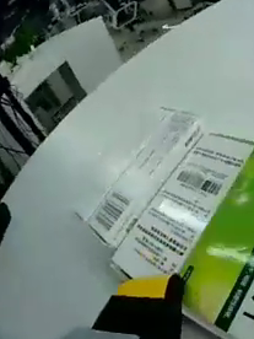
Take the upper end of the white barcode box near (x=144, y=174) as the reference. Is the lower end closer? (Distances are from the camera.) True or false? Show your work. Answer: Ends: lower (x=100, y=238); upper (x=192, y=113)
Axis, upper to lower (right, down, forward): x=-0.61, y=0.76, z=-0.21
Result: True
